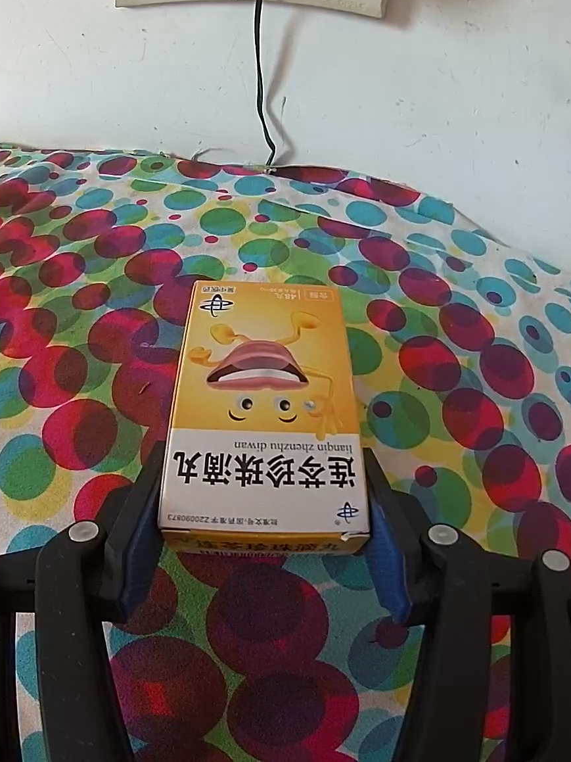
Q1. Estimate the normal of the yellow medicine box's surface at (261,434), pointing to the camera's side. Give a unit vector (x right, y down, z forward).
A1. (0.05, -0.54, -0.84)

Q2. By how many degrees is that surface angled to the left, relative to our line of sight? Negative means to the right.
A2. 0

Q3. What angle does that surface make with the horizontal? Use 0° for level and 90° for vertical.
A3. 3°

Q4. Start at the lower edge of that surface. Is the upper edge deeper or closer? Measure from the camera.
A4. deeper

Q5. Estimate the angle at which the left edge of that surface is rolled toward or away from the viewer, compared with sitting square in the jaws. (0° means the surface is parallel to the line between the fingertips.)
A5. 0°

